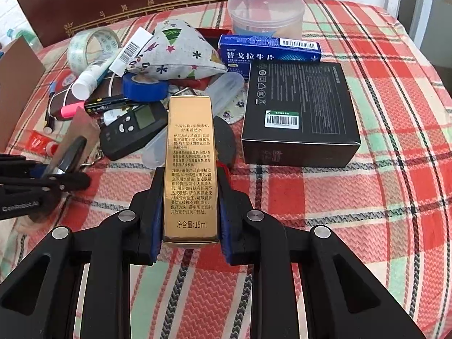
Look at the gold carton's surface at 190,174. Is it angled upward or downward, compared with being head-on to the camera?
up

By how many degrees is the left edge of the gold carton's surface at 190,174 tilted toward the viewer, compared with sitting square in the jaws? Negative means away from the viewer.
-5

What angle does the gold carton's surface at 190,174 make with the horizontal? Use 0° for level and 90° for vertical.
11 degrees

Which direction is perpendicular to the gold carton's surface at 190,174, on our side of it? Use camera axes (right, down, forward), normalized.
(0.06, -0.40, -0.91)

